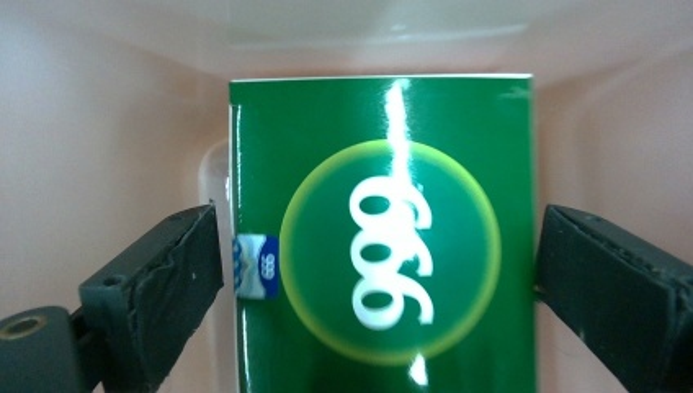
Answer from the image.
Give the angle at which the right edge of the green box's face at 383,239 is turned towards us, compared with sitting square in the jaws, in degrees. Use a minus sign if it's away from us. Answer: 2
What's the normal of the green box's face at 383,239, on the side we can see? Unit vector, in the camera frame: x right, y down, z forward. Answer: (-0.03, -0.02, -1.00)
